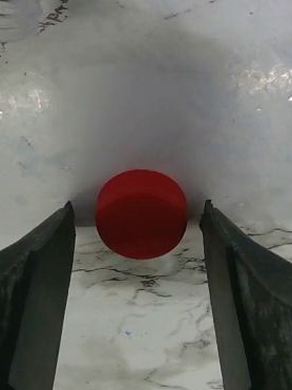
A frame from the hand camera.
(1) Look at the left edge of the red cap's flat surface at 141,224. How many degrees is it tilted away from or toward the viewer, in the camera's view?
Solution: 1° away from the viewer.
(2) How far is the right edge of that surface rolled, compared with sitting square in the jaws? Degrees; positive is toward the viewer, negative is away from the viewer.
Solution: 0
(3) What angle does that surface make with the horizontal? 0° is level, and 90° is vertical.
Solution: 5°.
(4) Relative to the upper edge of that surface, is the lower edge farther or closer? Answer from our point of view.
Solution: Farther.
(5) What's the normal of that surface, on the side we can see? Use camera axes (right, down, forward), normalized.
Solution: [-0.01, 0.49, -0.87]
